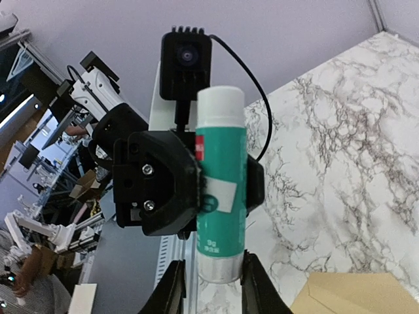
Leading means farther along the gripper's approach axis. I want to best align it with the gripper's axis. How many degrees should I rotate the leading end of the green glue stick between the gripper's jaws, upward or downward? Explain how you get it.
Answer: Ends: upper 217,86; lower 225,283
Axis, lower to upper (right, down, forward): x=-0.04, y=-1.00, z=-0.03
Fingers: x=-0.03, y=-0.44, z=0.90
Result: Turn it 65 degrees down.
